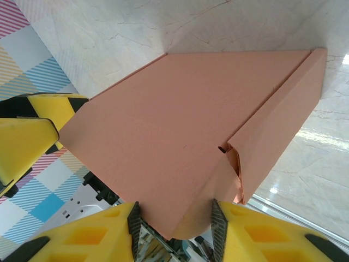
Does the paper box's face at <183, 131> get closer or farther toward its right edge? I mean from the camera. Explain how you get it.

Normal (right, down, forward): x=-0.32, y=-0.73, z=-0.61
Result: closer

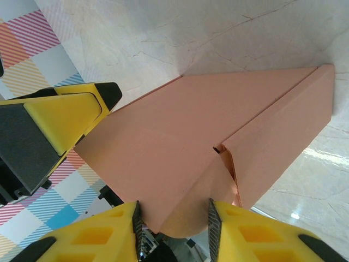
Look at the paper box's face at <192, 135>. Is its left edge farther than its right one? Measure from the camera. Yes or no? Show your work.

Normal (right, down, forward): x=-0.33, y=-0.82, z=-0.46
Result: yes

